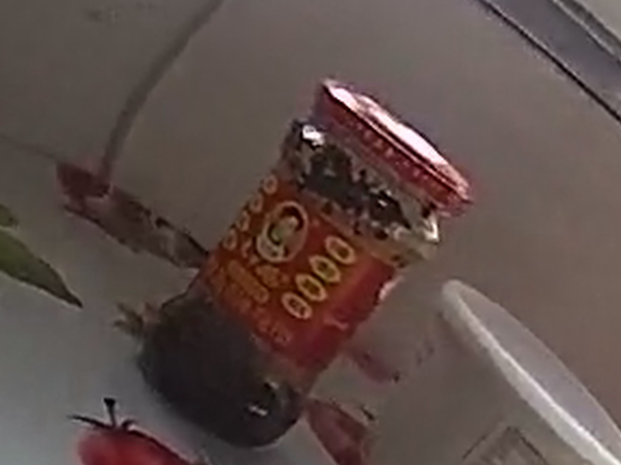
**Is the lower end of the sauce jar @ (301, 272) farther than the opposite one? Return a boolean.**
True

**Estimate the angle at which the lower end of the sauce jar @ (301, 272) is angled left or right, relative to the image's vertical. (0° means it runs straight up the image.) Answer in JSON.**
{"direction": "left", "degrees": 36}

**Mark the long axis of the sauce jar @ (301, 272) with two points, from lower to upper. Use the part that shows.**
(191, 421) and (406, 125)

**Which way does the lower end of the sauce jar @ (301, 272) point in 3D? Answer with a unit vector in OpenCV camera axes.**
(-0.58, 0.79, 0.21)

